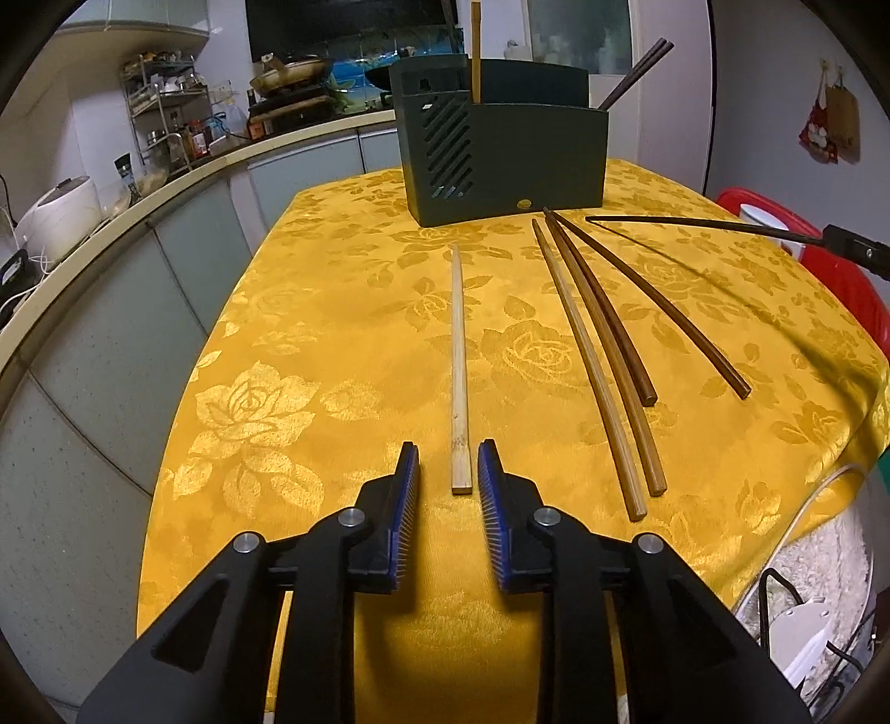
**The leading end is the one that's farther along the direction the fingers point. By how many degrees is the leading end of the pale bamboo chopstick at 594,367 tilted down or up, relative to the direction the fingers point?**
up by 31°

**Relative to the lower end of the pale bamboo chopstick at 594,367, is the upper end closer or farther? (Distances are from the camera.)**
farther

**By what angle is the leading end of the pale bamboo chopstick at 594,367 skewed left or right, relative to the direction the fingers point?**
right by 2°

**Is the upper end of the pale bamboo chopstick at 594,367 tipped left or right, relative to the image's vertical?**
left

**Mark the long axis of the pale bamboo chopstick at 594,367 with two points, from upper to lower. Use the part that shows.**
530,220 and 637,521

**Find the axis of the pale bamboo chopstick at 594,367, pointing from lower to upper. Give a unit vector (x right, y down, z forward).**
[0.03, -0.70, 0.71]

